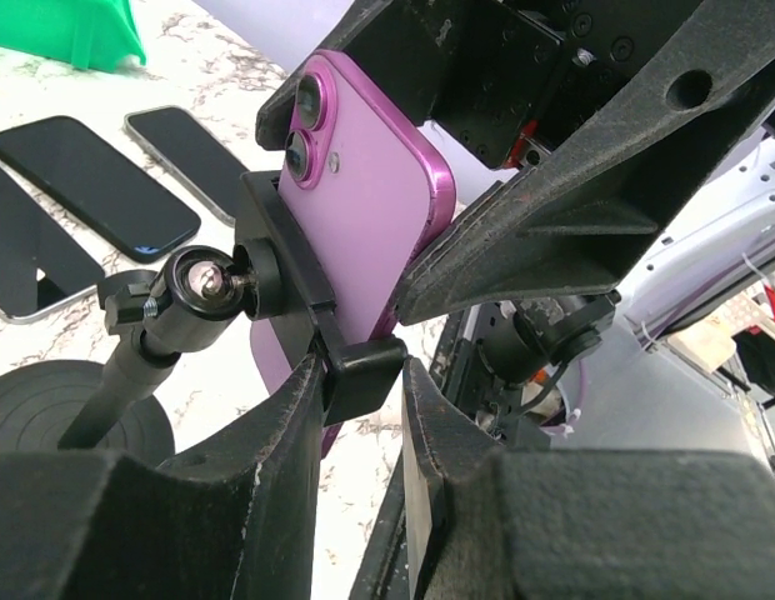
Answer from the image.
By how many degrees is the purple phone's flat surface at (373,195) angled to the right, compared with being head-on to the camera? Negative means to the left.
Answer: -52
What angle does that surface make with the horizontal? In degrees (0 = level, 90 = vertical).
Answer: 85 degrees.
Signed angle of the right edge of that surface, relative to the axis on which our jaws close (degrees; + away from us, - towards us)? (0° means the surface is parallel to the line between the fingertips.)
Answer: -51
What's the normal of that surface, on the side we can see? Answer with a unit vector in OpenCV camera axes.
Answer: (-0.77, 0.16, -0.61)
